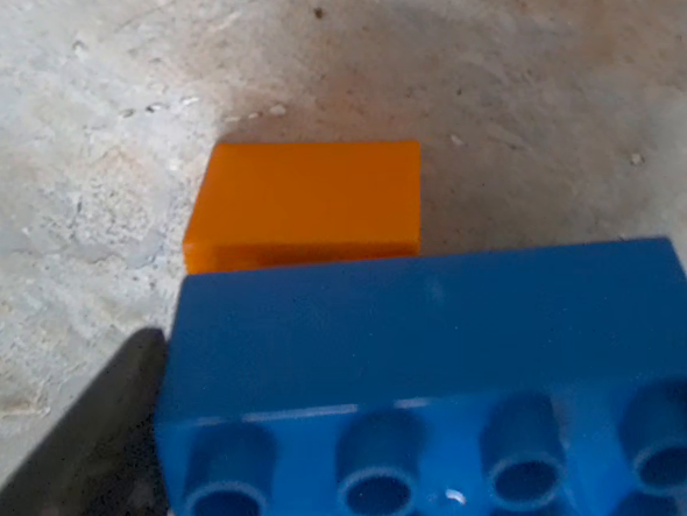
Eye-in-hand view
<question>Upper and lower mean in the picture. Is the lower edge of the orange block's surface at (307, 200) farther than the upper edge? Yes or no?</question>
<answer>no</answer>
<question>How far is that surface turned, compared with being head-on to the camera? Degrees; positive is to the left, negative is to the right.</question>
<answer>5</answer>
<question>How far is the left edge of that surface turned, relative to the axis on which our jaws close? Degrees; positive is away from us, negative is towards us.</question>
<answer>-1</answer>
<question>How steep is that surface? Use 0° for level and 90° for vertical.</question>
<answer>86 deg</answer>
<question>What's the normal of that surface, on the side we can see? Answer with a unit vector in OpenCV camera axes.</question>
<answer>[-0.04, -0.75, -0.66]</answer>
